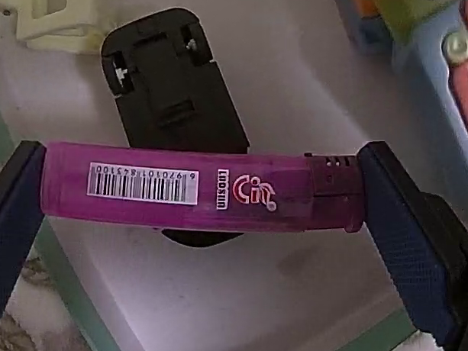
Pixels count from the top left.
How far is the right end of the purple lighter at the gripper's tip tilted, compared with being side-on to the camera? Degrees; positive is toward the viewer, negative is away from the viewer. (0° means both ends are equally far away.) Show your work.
Ends: right <363, 191>; left <41, 181>
Axis, left to right (right, down, forward): x=1.00, y=0.02, z=0.07
Result: -1
